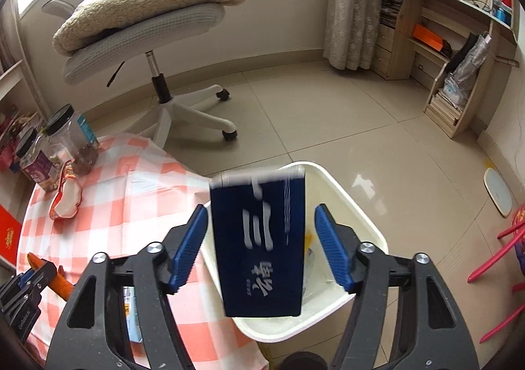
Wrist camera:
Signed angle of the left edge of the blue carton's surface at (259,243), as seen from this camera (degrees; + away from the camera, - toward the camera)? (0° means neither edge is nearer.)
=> 3
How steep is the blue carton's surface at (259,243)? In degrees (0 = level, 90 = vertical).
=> 31 deg
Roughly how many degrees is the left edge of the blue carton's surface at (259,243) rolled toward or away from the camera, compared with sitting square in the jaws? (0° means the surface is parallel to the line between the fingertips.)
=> 2 deg away from the camera
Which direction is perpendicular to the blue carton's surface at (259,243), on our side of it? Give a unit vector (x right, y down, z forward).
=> [-0.04, -0.05, -1.00]
